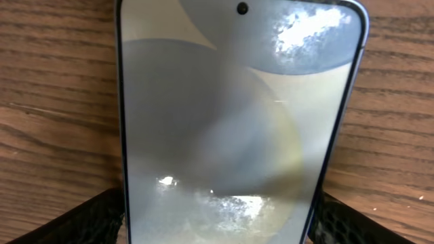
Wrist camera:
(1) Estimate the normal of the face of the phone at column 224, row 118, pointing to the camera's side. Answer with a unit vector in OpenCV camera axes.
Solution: x=-0.02, y=0.34, z=-0.94
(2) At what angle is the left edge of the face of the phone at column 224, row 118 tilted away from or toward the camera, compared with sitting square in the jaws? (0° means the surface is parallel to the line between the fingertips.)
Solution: away by 1 deg
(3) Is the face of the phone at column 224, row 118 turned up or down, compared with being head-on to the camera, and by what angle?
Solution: down by 19 deg
